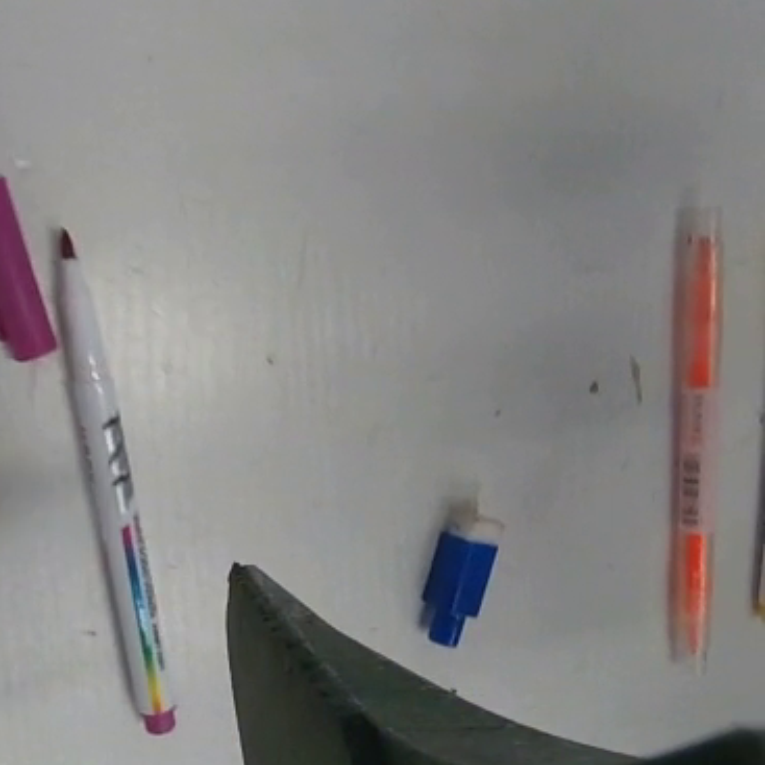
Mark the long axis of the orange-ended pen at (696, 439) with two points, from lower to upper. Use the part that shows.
(689, 664) and (702, 208)
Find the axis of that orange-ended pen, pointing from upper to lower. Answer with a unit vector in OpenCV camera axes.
x=0.08, y=0.98, z=0.16
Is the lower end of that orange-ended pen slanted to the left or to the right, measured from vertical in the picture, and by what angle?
Left by 2 degrees.
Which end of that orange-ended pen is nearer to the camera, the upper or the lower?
Upper.
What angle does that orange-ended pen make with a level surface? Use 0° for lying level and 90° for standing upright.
1 degree.
